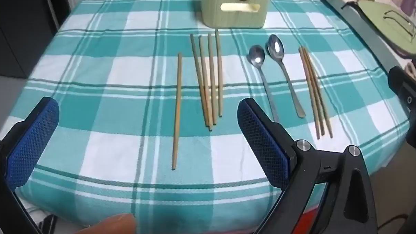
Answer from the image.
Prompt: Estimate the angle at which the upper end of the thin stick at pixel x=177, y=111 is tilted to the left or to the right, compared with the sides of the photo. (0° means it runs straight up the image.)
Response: 3 degrees right.

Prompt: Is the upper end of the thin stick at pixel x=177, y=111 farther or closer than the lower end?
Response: Farther.

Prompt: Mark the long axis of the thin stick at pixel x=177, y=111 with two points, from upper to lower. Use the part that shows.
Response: x=179, y=52 and x=173, y=169

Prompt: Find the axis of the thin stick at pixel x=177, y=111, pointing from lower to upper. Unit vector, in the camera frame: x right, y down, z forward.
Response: x=-0.06, y=-0.85, z=0.53

